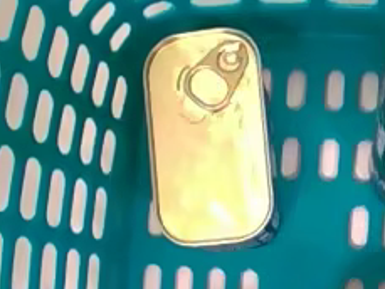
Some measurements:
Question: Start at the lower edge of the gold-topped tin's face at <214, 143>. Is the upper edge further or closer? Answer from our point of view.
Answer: Further

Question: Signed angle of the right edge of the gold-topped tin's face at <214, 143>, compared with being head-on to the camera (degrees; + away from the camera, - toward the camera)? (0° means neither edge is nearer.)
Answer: -10

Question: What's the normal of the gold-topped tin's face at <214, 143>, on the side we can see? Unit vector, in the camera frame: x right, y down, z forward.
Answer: [-0.20, -0.27, -0.94]

